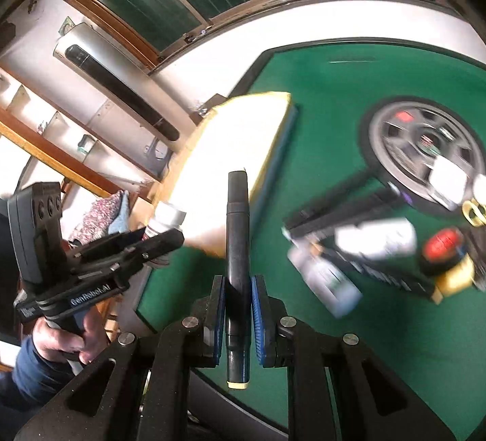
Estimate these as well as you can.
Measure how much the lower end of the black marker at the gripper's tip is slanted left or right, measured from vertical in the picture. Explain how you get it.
Ends: lower (238, 388); upper (238, 170)
Result: 0°
